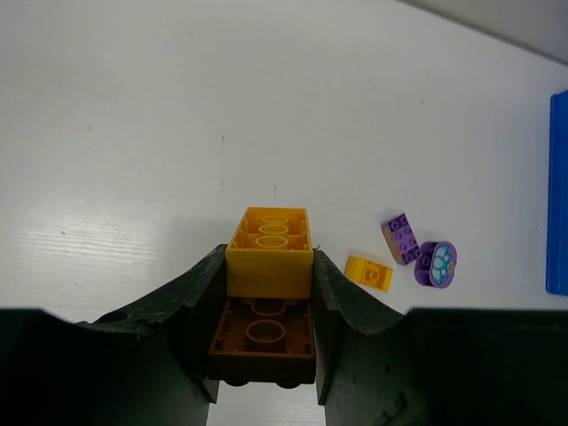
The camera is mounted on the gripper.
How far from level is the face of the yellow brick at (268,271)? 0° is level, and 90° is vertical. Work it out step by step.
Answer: Normal (right, down, forward): x=-0.04, y=0.20, z=-0.98
Up: x=0.30, y=-0.10, z=-0.95
Result: 26°
